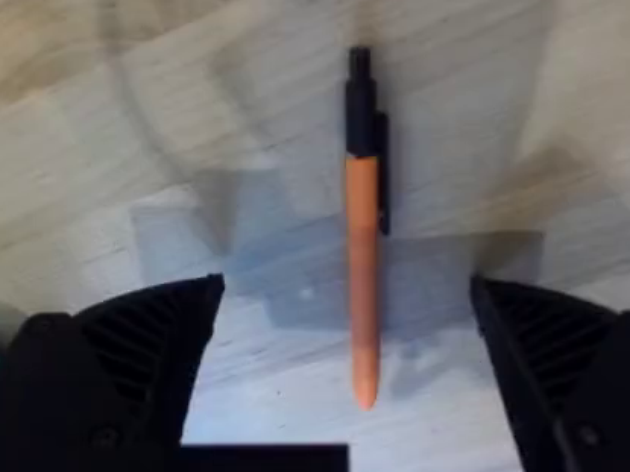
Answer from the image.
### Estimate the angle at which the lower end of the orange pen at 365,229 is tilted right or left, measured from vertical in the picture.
1 degree left

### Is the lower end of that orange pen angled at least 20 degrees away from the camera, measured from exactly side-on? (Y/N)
Y

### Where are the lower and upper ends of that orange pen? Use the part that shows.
363,408 and 367,47

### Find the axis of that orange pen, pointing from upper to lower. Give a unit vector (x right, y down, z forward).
x=0.03, y=0.88, z=0.48

